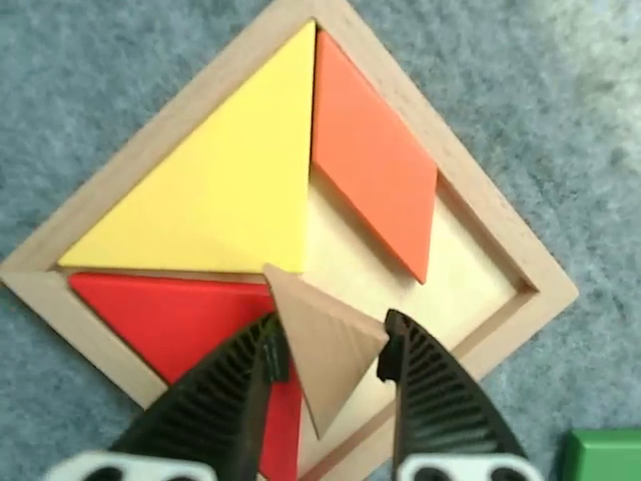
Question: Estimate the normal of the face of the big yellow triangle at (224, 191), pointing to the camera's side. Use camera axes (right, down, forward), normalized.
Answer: x=0.05, y=0.16, z=-0.99

